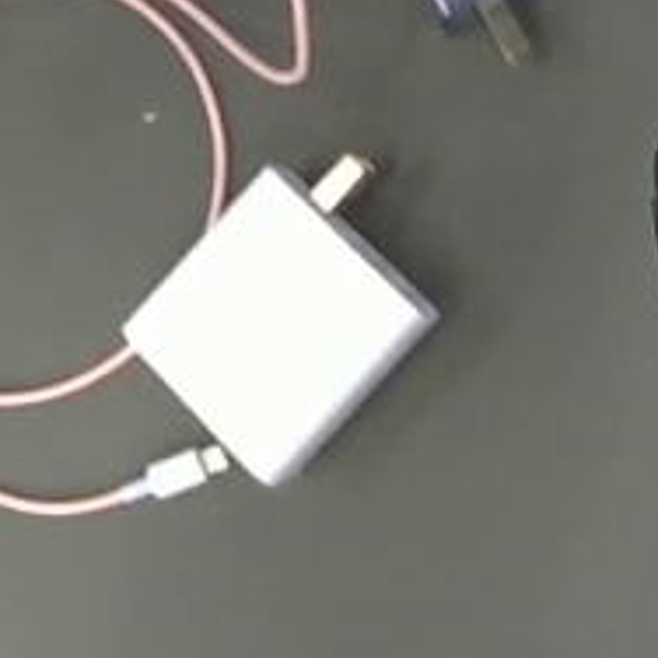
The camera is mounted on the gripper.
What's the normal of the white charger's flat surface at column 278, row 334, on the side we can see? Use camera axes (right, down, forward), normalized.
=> x=-0.21, y=0.02, z=-0.98
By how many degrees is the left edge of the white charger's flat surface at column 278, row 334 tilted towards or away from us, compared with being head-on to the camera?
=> 14 deg away from us
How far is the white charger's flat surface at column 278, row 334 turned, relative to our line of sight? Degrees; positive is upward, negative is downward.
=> -1
